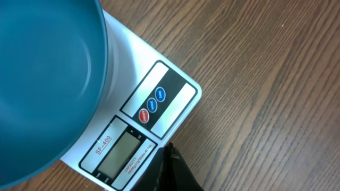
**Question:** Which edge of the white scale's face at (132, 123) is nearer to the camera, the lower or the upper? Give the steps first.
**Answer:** Normal (right, down, forward): [0.10, 0.08, -0.99]
Result: upper

